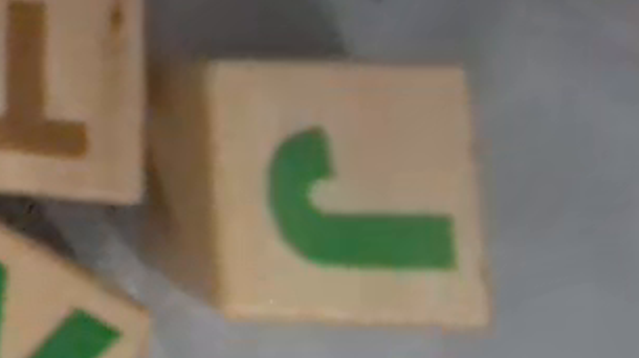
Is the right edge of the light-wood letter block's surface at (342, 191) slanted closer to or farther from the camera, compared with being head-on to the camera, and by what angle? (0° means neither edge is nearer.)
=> farther by 25 deg
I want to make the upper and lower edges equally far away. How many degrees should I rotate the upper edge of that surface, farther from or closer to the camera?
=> turn it farther from the camera by 5 deg
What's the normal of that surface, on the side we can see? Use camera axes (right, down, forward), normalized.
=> [0.41, 0.08, -0.91]
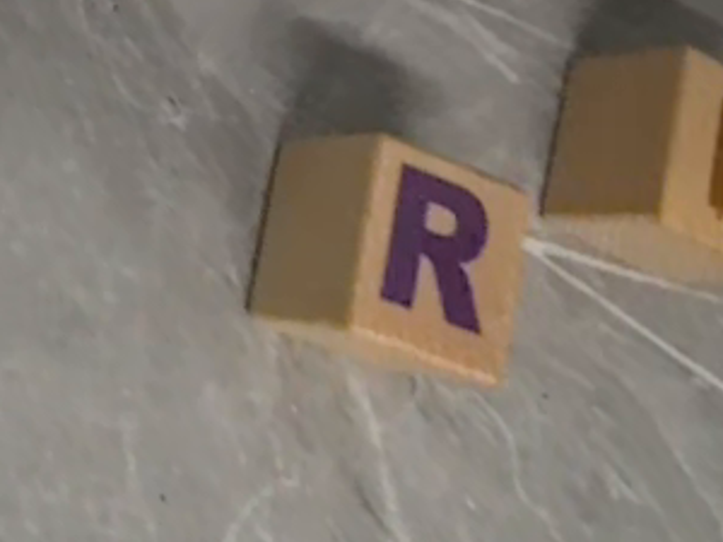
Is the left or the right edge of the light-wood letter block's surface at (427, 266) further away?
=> right
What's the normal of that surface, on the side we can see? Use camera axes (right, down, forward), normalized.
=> [0.56, 0.03, -0.83]
